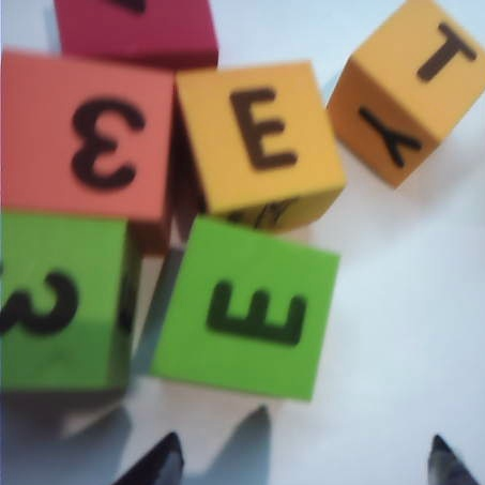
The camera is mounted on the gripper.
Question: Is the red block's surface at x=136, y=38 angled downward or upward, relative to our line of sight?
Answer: Upward

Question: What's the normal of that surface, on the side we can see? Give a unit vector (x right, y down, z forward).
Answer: x=0.09, y=-0.24, z=-0.97

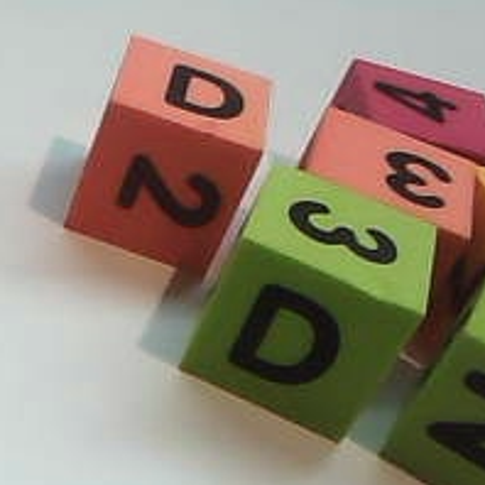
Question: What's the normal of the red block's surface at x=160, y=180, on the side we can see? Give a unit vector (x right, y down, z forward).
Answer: x=-0.07, y=0.54, z=-0.84

